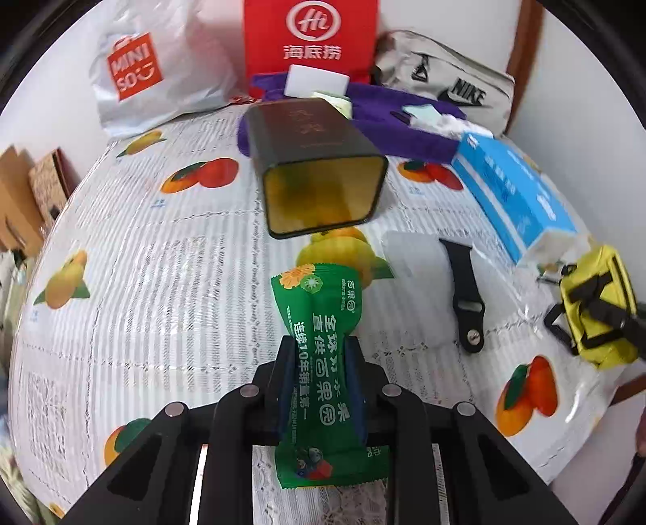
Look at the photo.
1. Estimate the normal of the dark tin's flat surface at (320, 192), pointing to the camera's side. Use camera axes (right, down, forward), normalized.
(0.31, 0.79, -0.53)
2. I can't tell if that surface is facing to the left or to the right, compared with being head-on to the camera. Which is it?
to the right
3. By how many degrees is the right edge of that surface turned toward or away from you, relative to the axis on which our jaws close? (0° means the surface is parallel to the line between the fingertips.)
17 deg away from me
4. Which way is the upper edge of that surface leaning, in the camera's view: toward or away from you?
toward me
